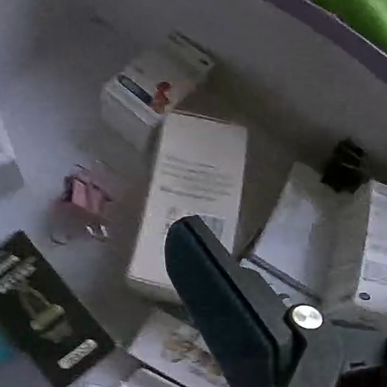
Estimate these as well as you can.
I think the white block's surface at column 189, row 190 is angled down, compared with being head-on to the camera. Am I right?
No
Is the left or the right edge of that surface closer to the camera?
Left
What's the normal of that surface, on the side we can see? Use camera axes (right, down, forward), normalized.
(0.22, -0.34, -0.91)
